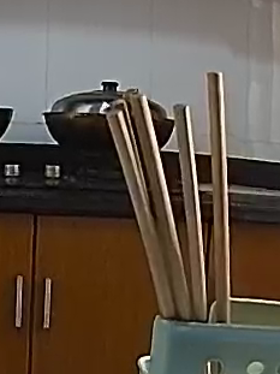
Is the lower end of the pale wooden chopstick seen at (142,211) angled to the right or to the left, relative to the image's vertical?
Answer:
right
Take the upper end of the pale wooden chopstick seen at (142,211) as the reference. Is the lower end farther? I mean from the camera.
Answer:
yes
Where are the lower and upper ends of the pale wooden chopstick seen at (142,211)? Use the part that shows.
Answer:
(169,318) and (112,104)
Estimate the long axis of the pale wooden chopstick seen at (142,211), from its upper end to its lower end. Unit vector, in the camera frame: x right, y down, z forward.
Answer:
x=0.23, y=0.87, z=0.43
